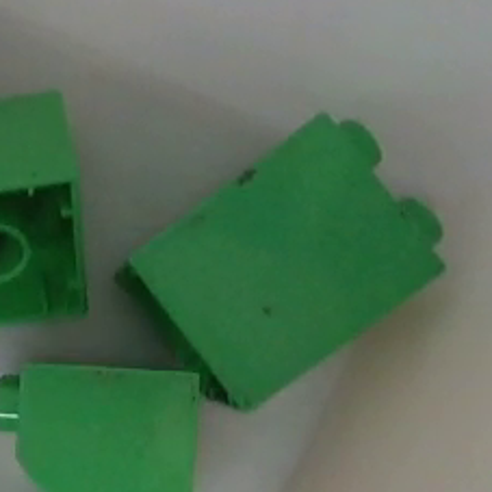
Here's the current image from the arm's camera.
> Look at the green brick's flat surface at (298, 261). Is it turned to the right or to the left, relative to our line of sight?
To the right
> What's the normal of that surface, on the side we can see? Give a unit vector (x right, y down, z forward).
(0.17, -0.14, -0.97)
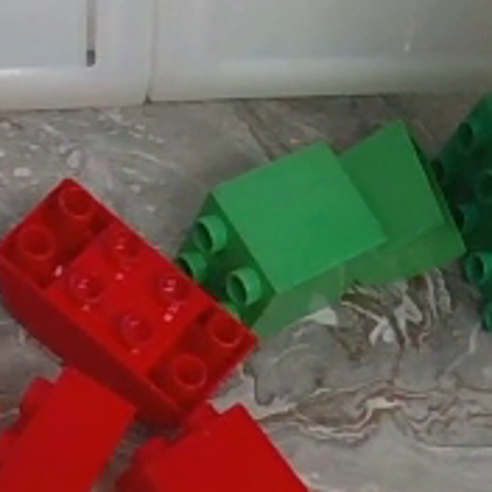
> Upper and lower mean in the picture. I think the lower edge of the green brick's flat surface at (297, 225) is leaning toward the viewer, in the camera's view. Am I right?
Yep
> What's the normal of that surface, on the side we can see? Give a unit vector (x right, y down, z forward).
(0.32, -0.53, -0.79)
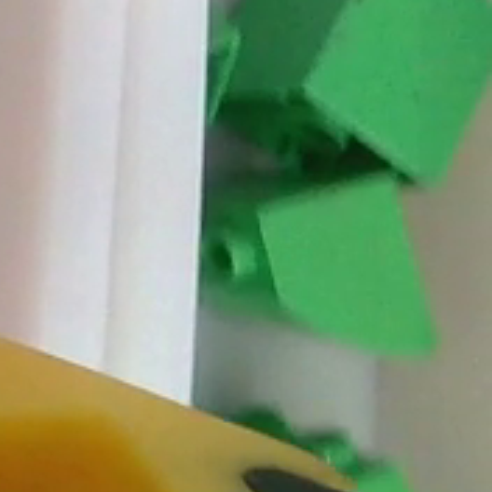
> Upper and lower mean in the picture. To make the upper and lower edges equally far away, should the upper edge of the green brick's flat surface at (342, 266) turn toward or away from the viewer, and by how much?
Turn it away from the viewer by 6 deg
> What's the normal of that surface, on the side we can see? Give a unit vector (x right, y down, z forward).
(0.62, 0.07, -0.78)
